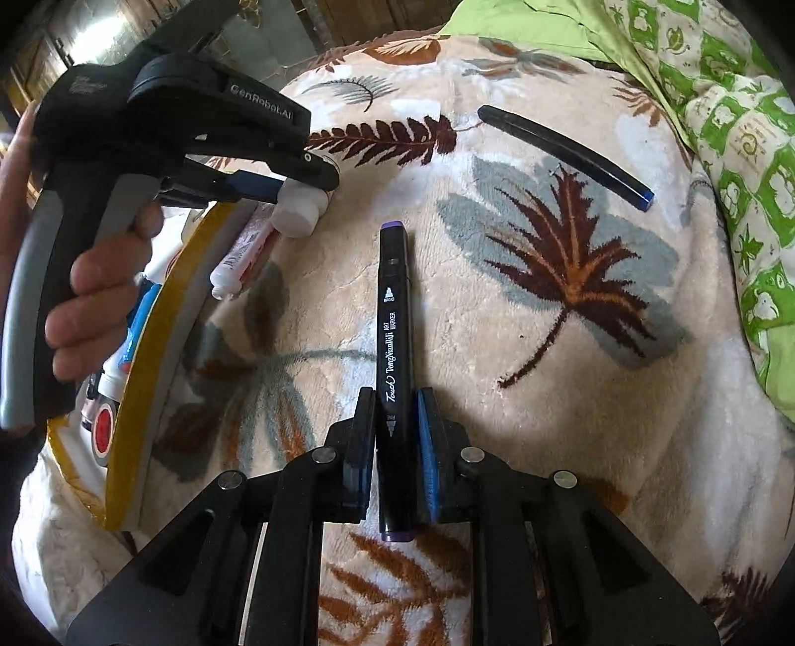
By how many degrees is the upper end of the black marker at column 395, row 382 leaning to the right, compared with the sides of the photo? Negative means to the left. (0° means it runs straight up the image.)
-1
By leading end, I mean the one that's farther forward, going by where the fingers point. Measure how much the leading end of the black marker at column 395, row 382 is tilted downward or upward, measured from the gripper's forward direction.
49° up
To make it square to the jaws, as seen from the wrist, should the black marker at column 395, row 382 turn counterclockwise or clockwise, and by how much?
turn it 2° CW
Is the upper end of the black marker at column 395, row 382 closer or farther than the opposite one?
farther
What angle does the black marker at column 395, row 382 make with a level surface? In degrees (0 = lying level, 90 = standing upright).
0°
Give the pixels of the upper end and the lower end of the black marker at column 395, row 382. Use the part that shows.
column 392, row 220 and column 399, row 541
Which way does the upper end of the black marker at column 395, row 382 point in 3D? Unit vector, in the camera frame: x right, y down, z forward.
x=-0.02, y=-0.89, z=0.45
